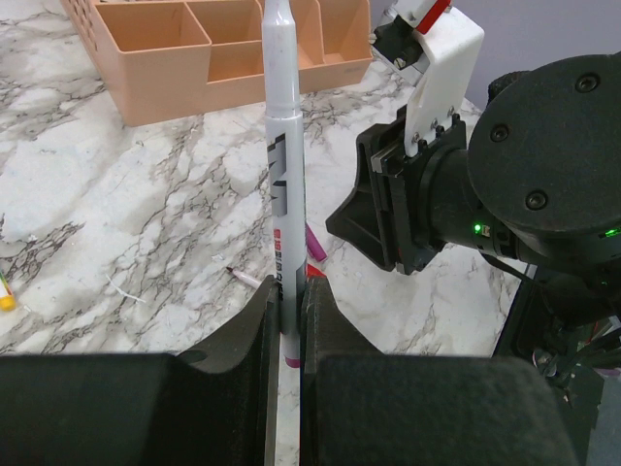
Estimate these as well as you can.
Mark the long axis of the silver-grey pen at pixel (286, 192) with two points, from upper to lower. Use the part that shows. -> (278, 0) and (294, 366)
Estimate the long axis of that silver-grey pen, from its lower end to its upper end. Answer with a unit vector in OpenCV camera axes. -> [-0.01, -0.87, -0.50]
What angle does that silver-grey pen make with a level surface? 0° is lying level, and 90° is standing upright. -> 55°.
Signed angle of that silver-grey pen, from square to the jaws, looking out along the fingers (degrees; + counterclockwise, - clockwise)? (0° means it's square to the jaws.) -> 0
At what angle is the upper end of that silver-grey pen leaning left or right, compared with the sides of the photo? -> 3° left.
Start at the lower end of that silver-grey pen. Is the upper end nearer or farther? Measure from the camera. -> Nearer.
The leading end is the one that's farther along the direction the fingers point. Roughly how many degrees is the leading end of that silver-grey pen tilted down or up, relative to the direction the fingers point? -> 71° up.
